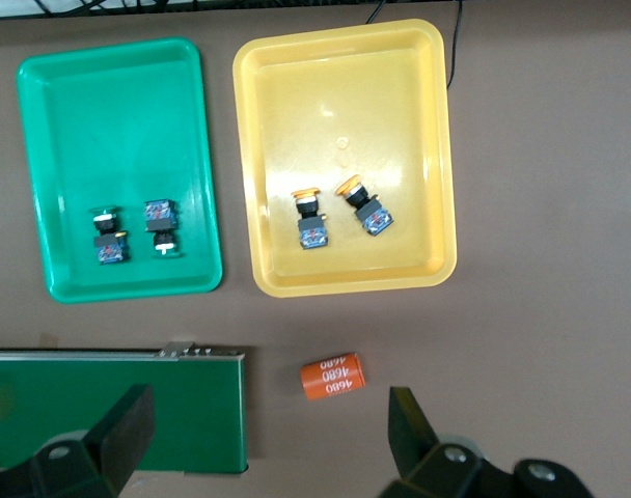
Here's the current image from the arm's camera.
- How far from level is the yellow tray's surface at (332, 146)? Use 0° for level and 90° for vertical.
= 1°
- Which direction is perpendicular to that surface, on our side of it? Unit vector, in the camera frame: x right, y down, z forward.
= (-0.03, 0.09, -1.00)
